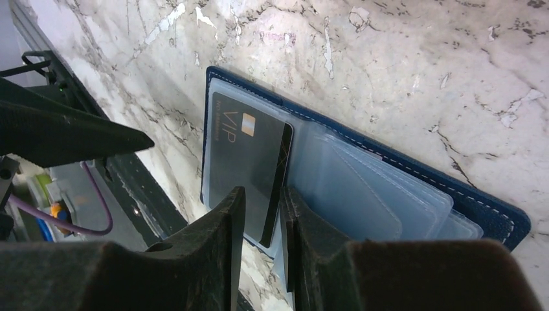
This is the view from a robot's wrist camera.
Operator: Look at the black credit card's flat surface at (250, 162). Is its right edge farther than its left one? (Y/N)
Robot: N
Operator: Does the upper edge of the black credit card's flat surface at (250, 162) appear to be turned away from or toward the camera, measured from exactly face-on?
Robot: toward the camera
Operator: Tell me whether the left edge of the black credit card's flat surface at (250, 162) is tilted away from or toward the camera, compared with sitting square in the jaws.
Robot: away from the camera
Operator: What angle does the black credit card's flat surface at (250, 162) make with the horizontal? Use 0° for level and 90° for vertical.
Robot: 3°
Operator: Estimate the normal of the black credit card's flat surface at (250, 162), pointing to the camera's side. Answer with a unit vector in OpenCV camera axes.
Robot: [-0.63, 0.31, -0.72]
